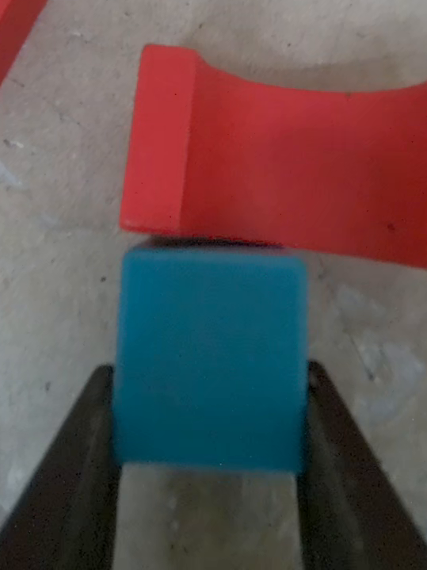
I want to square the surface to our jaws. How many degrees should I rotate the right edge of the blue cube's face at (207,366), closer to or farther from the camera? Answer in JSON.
{"turn": "farther", "degrees": 2}
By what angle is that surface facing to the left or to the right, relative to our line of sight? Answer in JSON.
{"direction": "left", "degrees": 1}
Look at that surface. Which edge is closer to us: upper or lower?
Upper
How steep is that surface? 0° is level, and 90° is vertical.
1°
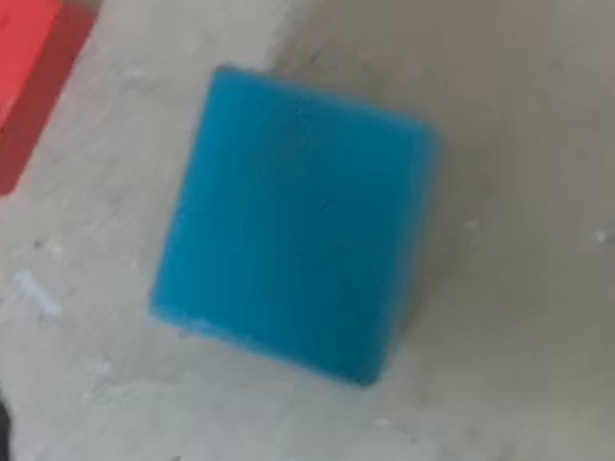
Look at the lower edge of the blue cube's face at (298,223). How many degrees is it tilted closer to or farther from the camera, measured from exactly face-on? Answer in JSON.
{"direction": "farther", "degrees": 1}
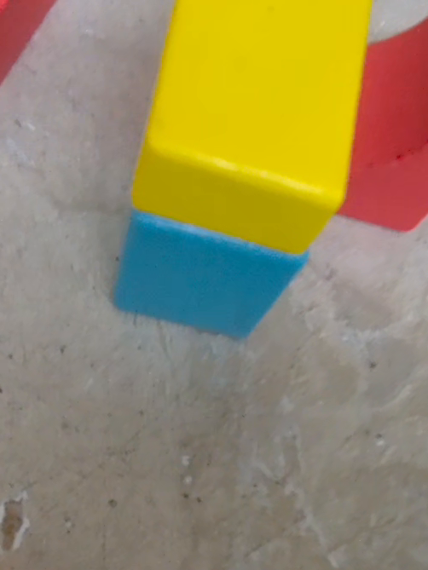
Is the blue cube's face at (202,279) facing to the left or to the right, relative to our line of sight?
Left
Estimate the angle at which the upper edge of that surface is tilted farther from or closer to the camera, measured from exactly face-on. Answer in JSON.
{"direction": "closer", "degrees": 59}
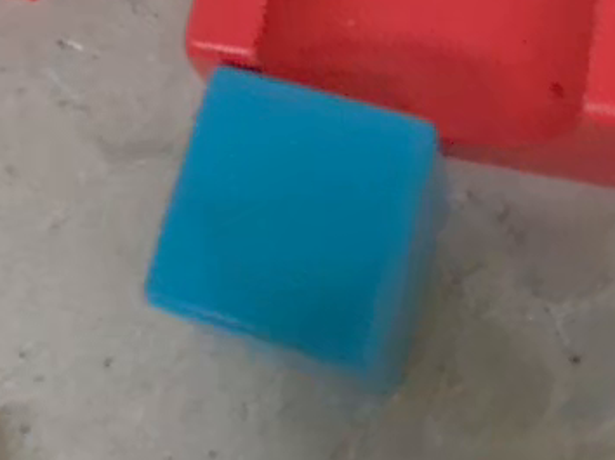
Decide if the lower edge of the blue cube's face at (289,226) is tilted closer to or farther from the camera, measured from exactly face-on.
Closer
